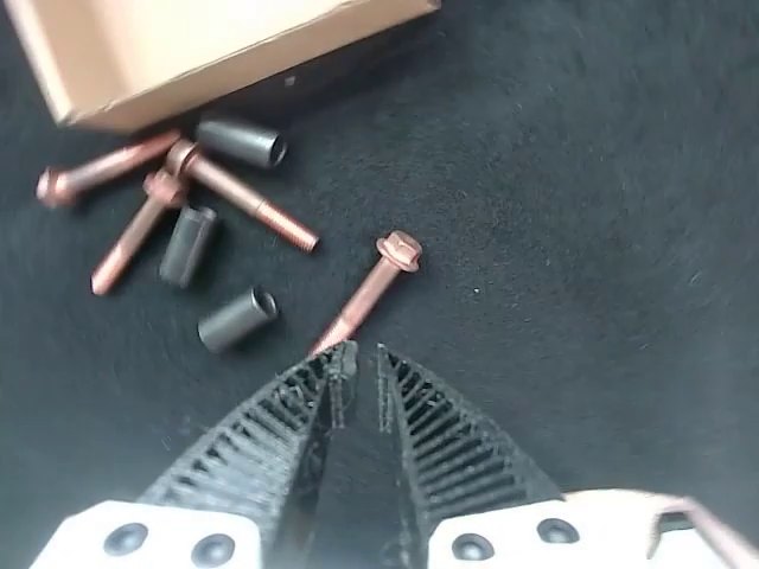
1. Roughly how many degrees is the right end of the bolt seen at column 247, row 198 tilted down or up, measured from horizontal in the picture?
34 degrees down
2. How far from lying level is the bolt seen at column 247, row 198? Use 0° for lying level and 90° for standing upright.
11 degrees
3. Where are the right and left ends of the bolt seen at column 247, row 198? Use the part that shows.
column 315, row 245 and column 171, row 147
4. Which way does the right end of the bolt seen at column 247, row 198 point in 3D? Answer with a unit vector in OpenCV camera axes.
(0.82, 0.56, 0.07)
